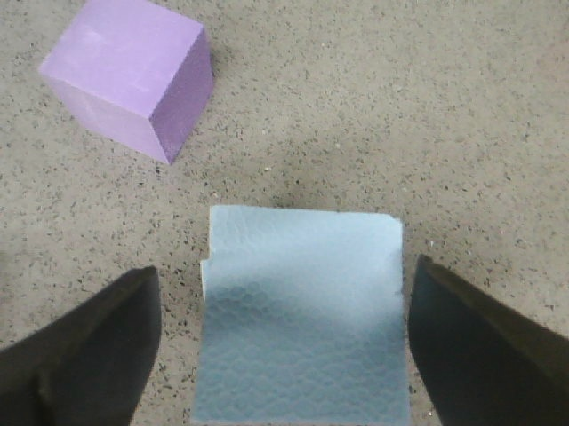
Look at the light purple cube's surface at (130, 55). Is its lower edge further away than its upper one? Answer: no
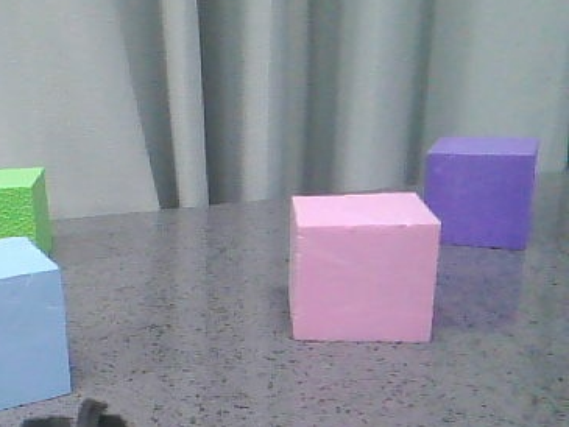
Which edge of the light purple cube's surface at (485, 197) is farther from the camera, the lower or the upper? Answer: lower
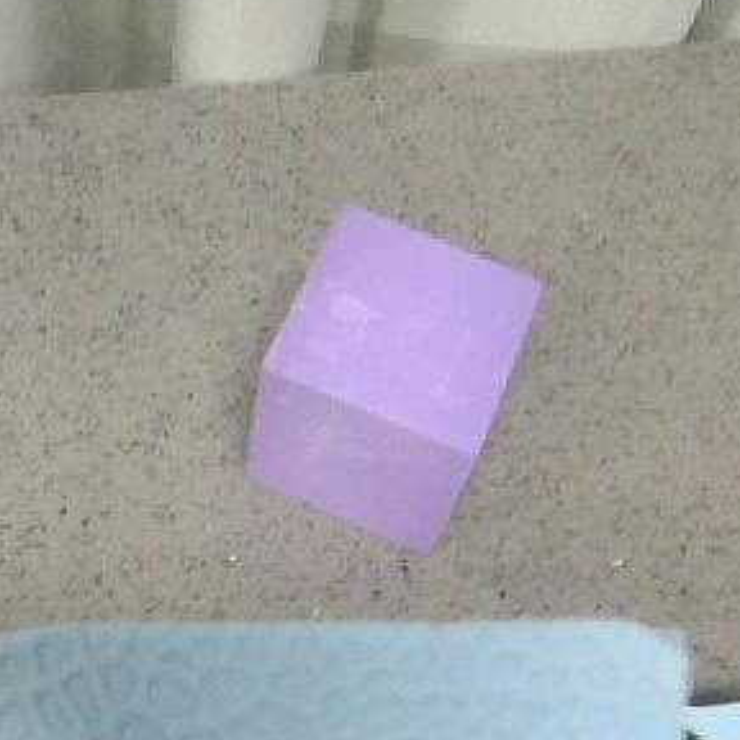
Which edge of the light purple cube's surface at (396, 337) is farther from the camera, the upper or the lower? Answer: upper
